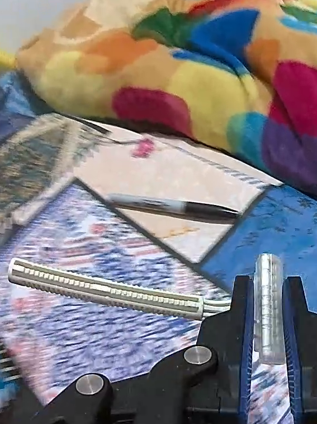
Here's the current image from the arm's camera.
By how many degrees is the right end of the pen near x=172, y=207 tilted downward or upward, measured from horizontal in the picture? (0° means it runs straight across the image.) 8° downward
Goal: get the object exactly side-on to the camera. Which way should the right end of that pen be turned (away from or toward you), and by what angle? Turn it 26° away from me
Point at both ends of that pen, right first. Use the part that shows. x=239, y=216 and x=106, y=197
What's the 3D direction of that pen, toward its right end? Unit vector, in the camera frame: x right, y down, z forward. [0.88, 0.13, -0.46]
